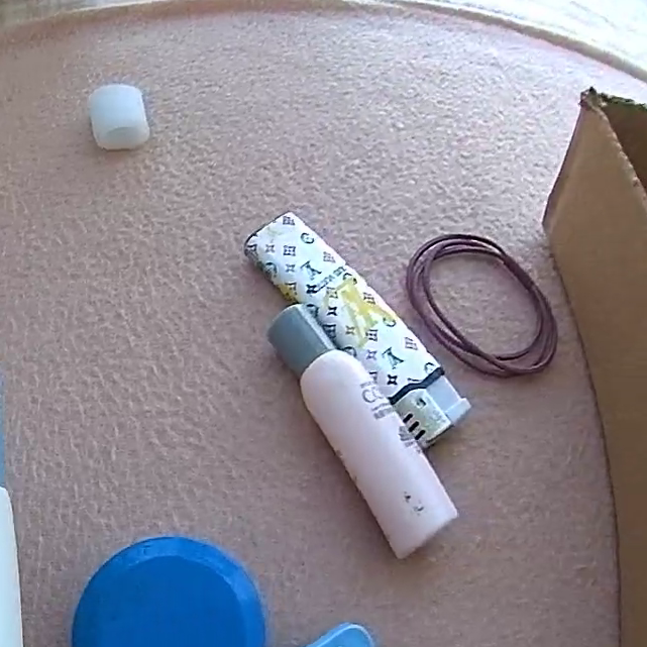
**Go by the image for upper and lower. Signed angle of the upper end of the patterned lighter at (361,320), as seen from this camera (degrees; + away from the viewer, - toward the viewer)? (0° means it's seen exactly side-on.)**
18

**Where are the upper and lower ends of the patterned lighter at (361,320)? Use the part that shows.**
(261,223) and (451,428)

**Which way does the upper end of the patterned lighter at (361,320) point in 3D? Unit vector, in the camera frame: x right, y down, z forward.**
[-0.67, -0.67, 0.33]

